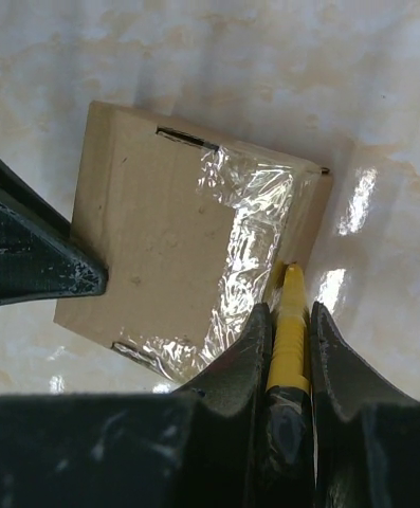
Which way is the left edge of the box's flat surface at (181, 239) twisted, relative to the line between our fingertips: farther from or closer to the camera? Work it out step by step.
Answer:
Normal (right, down, forward): (-0.50, 0.18, -0.85)
Line between the fingertips: (0.98, 0.01, -0.21)
Result: farther
